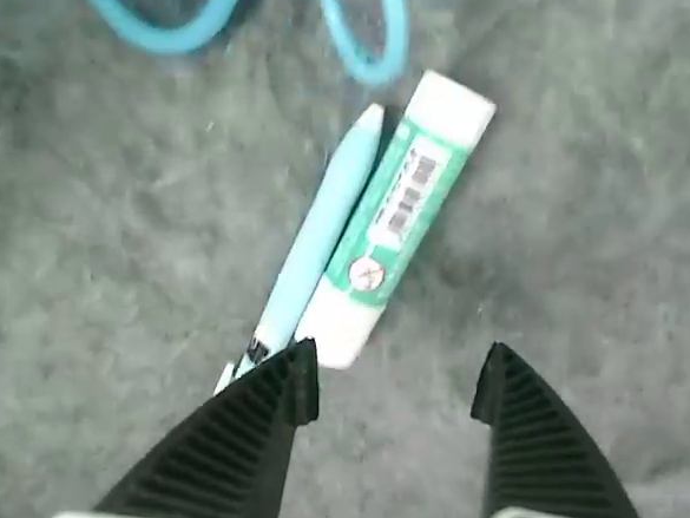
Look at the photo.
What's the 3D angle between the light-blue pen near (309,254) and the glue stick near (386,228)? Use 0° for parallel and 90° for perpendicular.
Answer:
0°
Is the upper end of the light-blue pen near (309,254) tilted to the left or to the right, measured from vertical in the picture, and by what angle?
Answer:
To the right by 25°
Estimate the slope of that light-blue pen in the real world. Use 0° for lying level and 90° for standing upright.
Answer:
1°
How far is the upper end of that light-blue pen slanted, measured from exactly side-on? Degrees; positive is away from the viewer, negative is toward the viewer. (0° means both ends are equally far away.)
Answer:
-20
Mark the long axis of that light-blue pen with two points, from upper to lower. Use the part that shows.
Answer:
(379,105) and (238,403)
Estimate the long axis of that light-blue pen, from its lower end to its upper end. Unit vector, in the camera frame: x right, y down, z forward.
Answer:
[0.43, -0.86, -0.30]
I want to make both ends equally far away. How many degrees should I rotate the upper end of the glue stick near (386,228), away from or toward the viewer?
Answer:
Turn it away from the viewer by 13°
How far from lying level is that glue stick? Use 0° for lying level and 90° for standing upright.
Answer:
1°
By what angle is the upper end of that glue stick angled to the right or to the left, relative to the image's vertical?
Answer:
To the right by 27°
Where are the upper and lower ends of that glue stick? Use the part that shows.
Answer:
(460,85) and (317,362)
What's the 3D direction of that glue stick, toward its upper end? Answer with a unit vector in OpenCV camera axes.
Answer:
[0.43, -0.86, -0.29]
